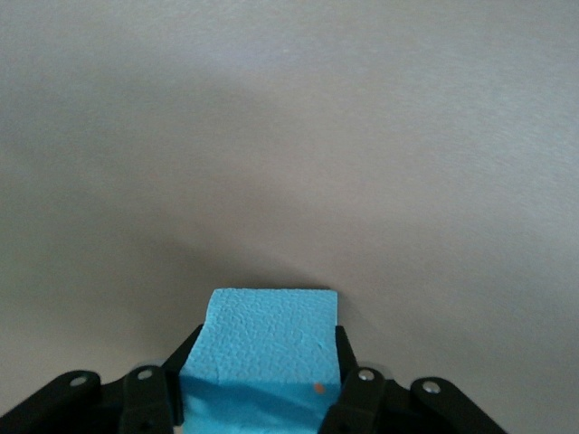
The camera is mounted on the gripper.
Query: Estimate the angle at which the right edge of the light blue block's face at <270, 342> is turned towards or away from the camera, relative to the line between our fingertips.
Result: 3 degrees away
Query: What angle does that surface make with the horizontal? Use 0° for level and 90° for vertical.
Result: 84 degrees
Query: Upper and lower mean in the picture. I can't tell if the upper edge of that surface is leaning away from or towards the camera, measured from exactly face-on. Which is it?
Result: away
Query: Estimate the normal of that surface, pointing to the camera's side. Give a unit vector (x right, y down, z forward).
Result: [0.04, -0.92, -0.38]
